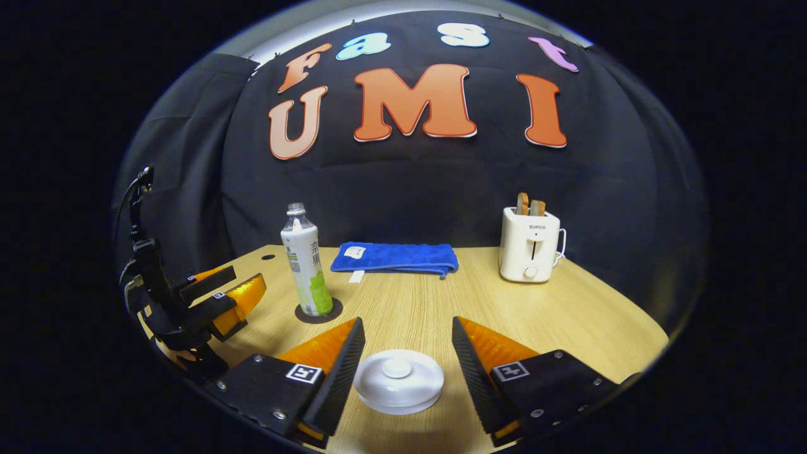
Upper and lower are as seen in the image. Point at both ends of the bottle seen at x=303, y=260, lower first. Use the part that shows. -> x=321, y=316 and x=293, y=203
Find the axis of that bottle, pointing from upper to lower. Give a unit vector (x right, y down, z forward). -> (0.06, 0.98, 0.19)
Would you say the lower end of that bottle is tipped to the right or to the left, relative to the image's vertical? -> right
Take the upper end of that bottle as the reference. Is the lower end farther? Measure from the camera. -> yes
